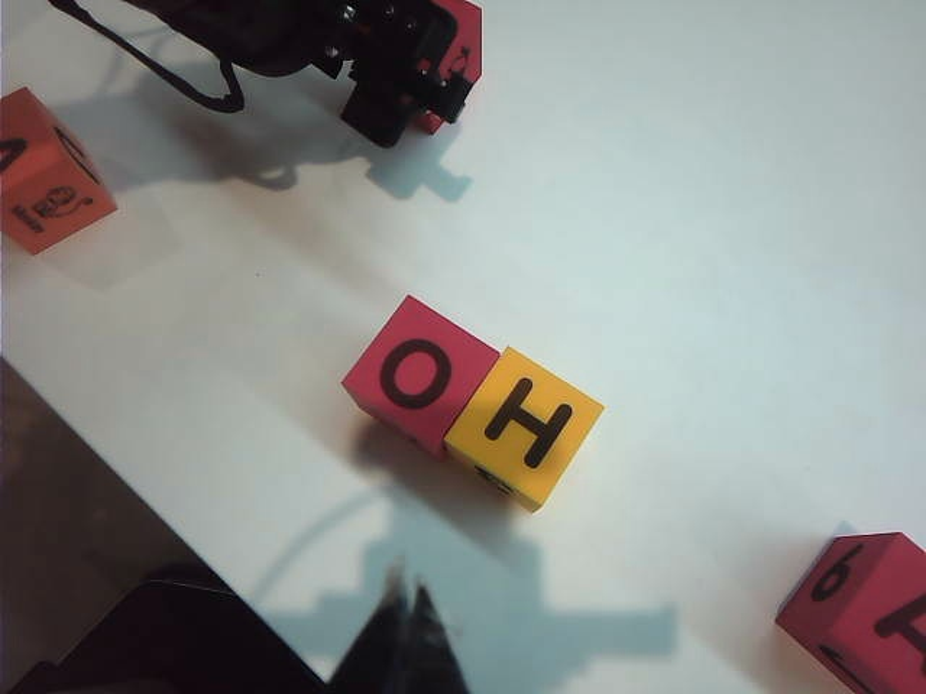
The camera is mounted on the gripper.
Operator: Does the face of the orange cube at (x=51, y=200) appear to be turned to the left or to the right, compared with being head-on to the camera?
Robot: Right
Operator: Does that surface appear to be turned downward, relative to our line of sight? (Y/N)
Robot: Y
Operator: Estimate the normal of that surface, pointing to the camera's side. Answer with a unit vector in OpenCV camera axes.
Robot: (0.59, 0.76, -0.27)
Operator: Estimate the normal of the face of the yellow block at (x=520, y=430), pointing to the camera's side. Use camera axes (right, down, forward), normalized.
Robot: (-0.01, -0.31, -0.95)
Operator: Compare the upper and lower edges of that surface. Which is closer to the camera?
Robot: Lower
